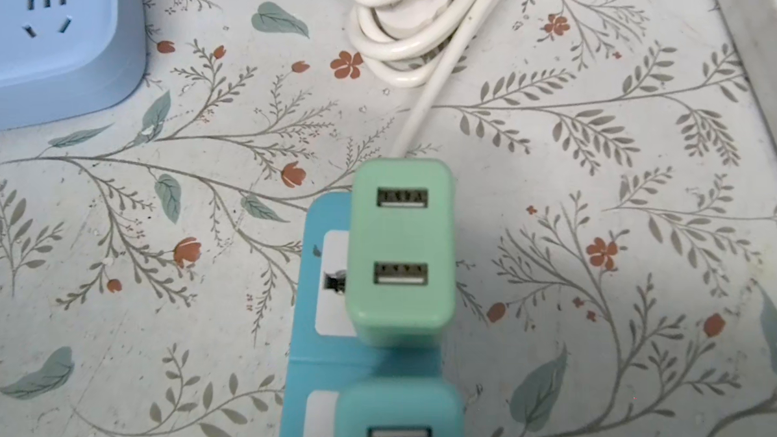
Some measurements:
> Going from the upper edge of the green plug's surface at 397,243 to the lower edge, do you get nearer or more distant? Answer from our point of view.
Nearer
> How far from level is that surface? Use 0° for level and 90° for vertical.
2 degrees
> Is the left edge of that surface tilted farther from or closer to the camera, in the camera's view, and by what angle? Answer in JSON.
{"direction": "farther", "degrees": 2}
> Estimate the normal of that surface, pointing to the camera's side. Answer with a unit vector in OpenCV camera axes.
[-0.05, -0.35, -0.94]
